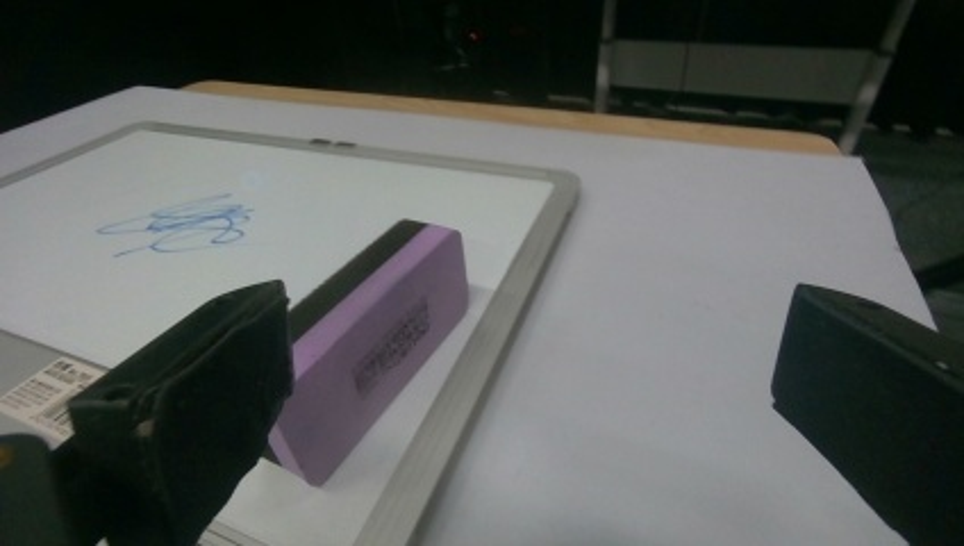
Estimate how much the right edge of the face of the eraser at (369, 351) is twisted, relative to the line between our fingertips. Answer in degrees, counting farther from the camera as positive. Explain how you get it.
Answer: Normal (right, down, forward): x=0.87, y=0.24, z=-0.43
Line between the fingertips: x=1.00, y=0.01, z=0.01
Result: 60
